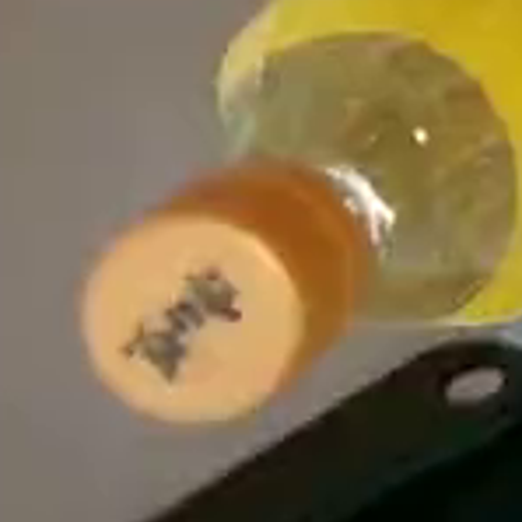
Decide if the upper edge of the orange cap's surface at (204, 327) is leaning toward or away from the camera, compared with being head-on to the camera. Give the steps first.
Normal (right, down, forward): x=-0.46, y=0.38, z=-0.80
Result: toward
